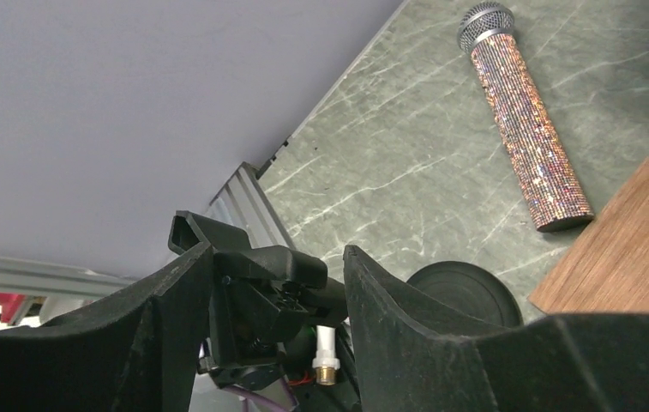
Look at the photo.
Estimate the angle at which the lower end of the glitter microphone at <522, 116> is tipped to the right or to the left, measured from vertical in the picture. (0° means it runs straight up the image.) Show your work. Ends: lower <573, 227>; upper <472, 7>
Result: 25 degrees to the right
